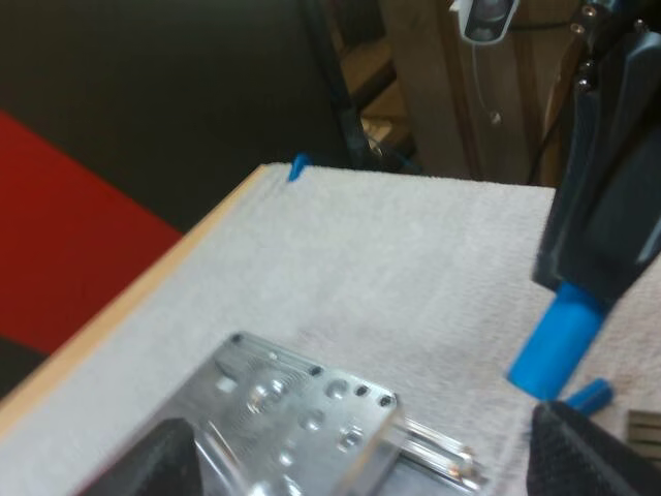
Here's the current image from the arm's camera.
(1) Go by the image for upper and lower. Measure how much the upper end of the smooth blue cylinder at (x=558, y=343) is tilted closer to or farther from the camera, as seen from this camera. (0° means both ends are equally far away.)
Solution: 1° closer
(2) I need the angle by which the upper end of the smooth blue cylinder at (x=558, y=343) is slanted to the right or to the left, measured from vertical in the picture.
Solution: 35° right
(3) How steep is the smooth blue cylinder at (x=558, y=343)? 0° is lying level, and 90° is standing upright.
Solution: 32°
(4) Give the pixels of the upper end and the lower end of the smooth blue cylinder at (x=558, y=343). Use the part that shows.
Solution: (x=592, y=295) and (x=525, y=391)
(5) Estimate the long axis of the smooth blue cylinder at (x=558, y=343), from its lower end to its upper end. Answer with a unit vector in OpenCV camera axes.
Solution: [0.54, -0.84, -0.08]
